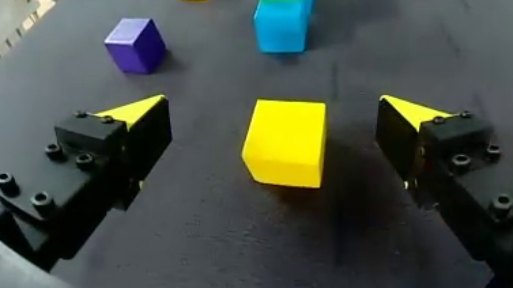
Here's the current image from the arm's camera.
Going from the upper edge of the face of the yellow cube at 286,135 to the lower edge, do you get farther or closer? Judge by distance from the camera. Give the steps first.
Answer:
Normal (right, down, forward): (-0.19, -0.44, -0.88)
Result: Closer.
